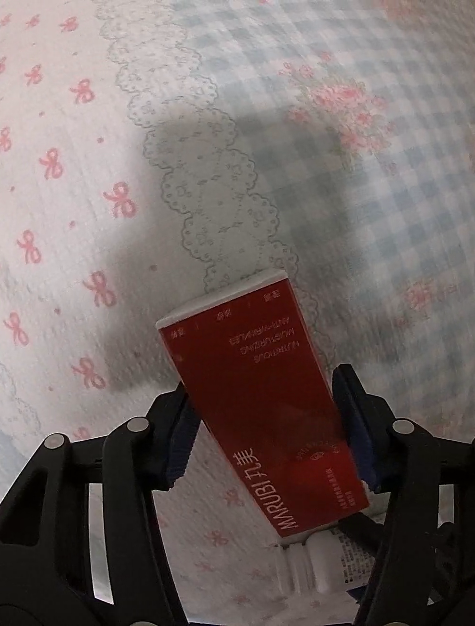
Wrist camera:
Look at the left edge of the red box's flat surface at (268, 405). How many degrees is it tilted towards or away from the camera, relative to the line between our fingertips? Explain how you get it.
Normal (right, down, forward): x=-0.04, y=0.14, z=-0.99
Line between the fingertips: x=1.00, y=0.01, z=-0.10
Result: towards by 3 degrees
